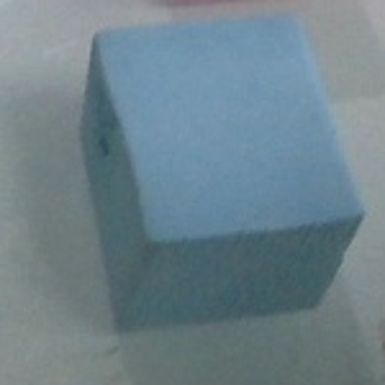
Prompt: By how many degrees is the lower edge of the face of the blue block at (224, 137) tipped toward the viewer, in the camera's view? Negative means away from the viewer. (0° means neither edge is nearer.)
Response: 28

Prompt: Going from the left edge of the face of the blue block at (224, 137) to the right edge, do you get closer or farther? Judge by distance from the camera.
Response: Farther

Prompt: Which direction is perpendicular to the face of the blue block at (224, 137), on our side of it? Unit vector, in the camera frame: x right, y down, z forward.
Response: x=0.16, y=-0.42, z=-0.89

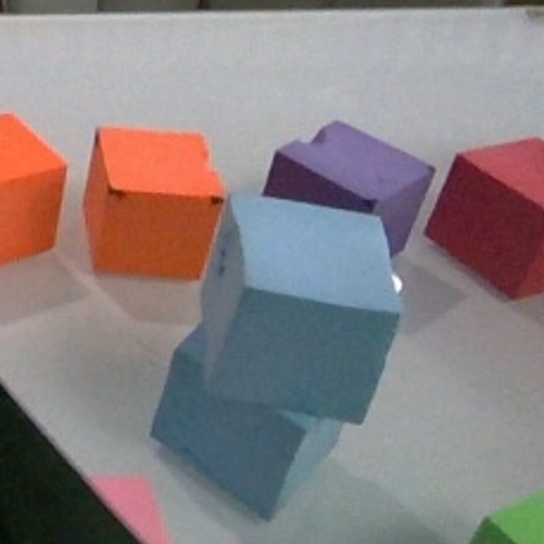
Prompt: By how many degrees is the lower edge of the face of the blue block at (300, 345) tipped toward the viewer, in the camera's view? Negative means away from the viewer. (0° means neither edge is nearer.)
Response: -42

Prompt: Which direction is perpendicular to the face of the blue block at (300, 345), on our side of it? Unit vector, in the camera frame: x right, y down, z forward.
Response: x=0.03, y=0.62, z=-0.78

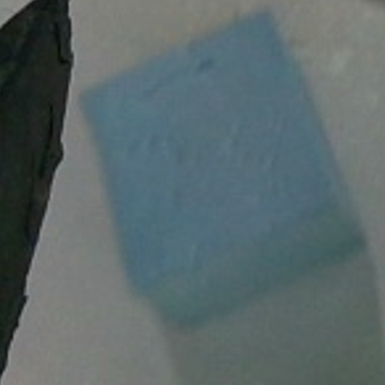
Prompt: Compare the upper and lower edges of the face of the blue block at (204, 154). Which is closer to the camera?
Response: Lower

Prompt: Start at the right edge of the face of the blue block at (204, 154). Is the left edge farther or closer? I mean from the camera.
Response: Farther

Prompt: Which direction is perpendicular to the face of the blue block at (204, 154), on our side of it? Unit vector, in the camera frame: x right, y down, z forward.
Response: x=-0.23, y=-0.28, z=-0.93

